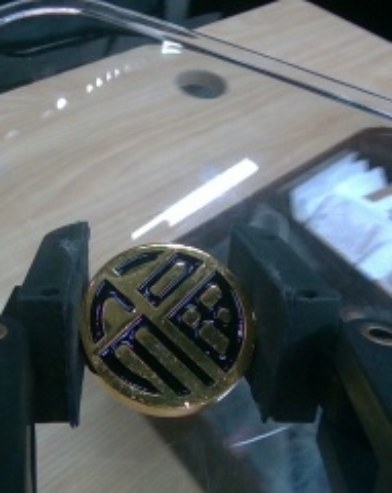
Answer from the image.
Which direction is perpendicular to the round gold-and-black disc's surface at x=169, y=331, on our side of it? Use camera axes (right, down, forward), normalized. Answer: (0.13, -0.43, -0.89)
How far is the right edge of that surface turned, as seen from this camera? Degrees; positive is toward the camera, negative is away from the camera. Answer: -5
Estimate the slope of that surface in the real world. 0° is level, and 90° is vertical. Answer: 13°
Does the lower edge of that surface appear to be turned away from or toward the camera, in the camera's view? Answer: toward the camera
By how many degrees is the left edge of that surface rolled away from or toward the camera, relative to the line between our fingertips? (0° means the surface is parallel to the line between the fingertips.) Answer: away from the camera by 2°
